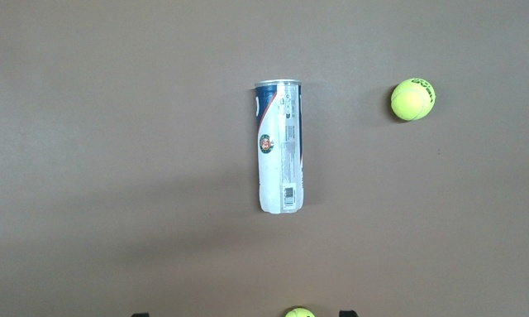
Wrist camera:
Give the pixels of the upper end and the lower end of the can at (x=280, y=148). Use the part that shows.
(x=278, y=79) and (x=282, y=212)
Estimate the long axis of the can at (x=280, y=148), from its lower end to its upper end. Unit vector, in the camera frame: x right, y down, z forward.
x=-0.03, y=-0.99, z=-0.10
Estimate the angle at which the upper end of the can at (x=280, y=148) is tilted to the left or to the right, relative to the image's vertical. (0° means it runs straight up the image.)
left by 1 degree
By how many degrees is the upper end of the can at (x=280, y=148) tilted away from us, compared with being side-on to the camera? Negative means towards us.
-4
